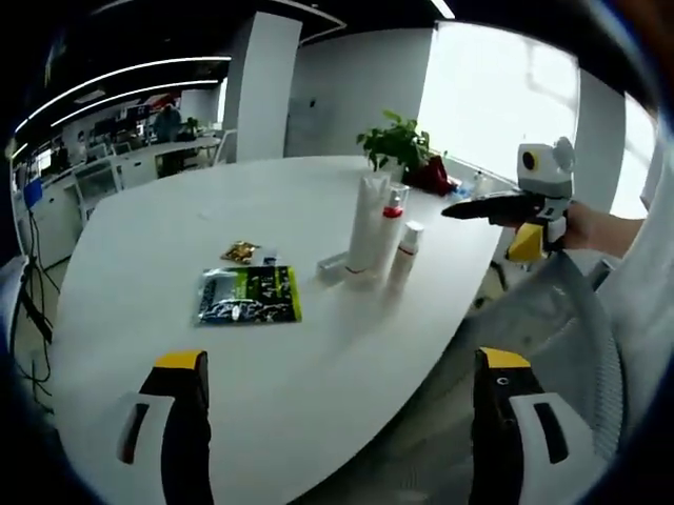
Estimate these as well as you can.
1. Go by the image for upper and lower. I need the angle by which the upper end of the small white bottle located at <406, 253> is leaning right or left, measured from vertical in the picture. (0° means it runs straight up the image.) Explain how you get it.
Ends: upper <417, 222>; lower <394, 285>
Result: 20° right
